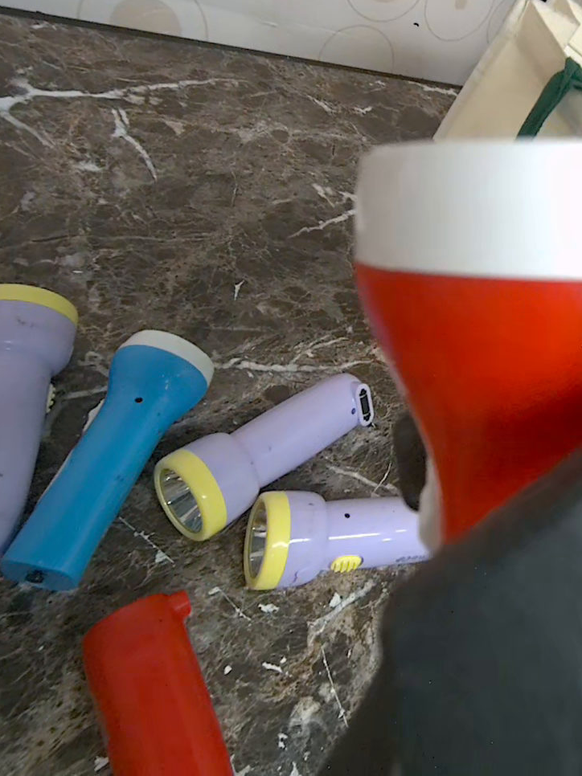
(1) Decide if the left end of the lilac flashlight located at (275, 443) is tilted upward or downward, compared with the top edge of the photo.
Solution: Down
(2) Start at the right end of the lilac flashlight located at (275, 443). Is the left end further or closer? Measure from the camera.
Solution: Closer
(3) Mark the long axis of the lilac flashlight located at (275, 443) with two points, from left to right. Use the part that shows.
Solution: (167, 514) and (366, 384)
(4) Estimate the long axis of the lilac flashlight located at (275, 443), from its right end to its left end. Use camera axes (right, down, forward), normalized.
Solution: x=-0.73, y=0.40, z=-0.56
